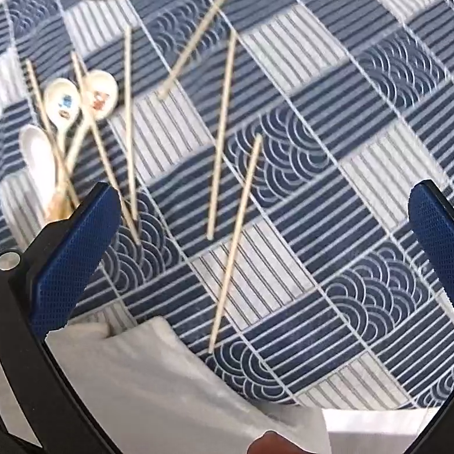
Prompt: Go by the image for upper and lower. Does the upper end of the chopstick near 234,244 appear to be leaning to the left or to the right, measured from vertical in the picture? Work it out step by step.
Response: Ends: upper 258,134; lower 210,352
Result: Right.

